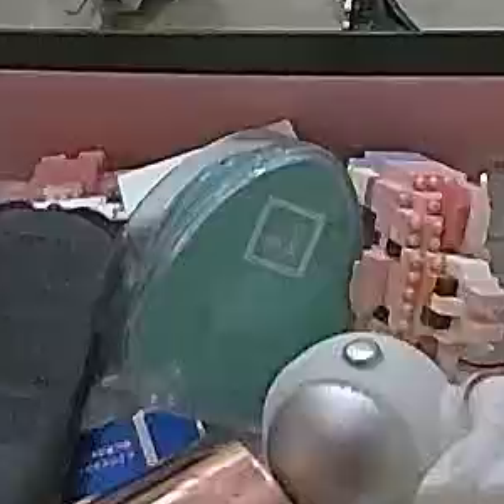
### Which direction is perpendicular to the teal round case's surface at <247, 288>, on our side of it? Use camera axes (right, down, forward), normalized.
[0.26, 0.36, -0.90]

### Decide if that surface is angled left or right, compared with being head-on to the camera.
right

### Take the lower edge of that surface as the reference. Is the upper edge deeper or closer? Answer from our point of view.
closer

